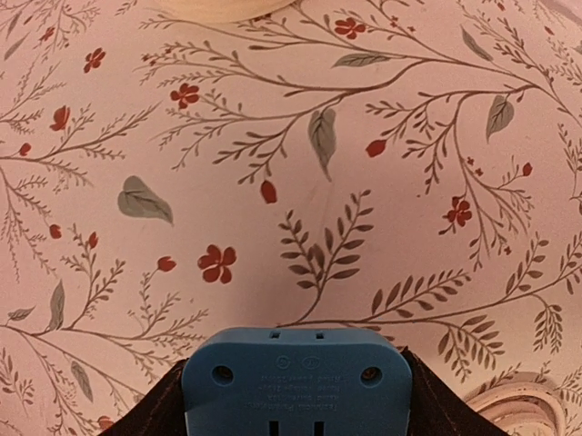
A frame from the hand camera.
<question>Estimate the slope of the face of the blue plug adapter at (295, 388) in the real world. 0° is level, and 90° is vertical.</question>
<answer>1 degree</answer>
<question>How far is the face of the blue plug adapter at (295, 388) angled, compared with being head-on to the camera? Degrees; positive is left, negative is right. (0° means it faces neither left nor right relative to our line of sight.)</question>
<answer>0</answer>
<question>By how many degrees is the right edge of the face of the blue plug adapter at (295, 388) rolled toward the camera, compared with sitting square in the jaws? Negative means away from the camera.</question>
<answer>0</answer>
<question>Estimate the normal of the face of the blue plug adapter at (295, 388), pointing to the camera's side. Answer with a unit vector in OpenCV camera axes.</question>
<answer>[-0.02, -0.11, -0.99]</answer>
